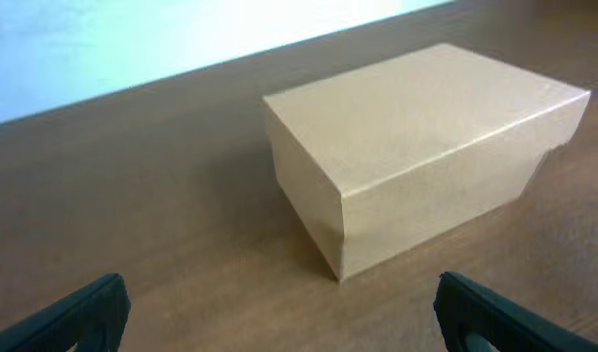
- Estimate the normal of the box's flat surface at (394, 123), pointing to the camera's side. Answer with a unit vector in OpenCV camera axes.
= x=-0.10, y=-0.72, z=-0.69
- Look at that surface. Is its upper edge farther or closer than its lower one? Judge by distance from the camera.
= farther
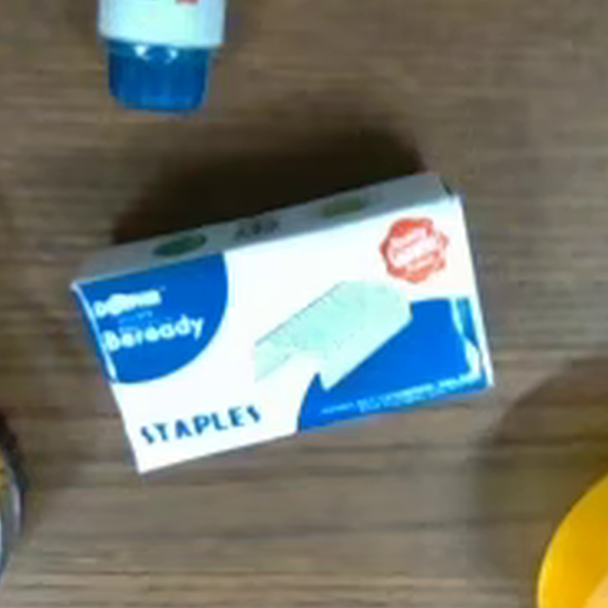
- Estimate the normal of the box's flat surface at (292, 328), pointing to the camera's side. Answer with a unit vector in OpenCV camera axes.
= x=0.02, y=0.39, z=-0.92
